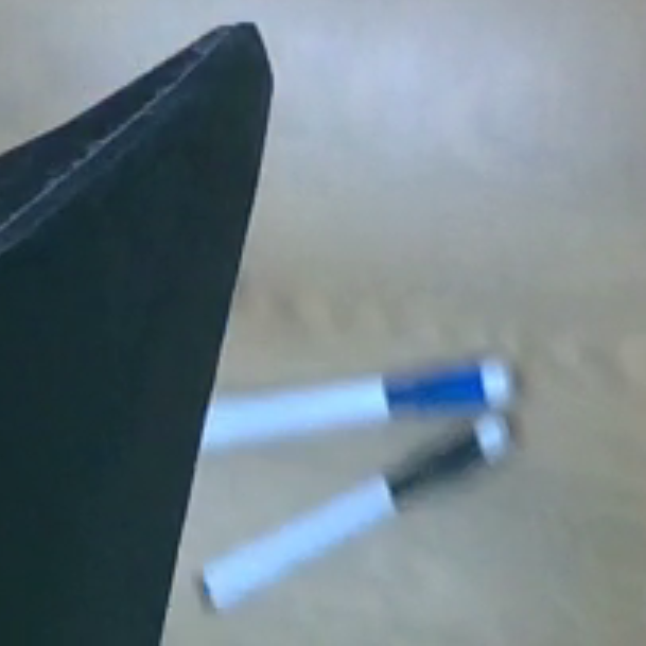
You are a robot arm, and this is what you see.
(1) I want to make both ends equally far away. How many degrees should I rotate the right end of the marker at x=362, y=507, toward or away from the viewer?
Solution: turn it away from the viewer by 29°
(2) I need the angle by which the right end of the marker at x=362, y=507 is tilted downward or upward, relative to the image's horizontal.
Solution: up by 28°
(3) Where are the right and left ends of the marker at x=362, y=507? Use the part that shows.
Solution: x=509, y=428 and x=204, y=593
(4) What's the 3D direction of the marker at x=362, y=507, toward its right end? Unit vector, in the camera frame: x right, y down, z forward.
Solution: [0.79, -0.42, -0.45]
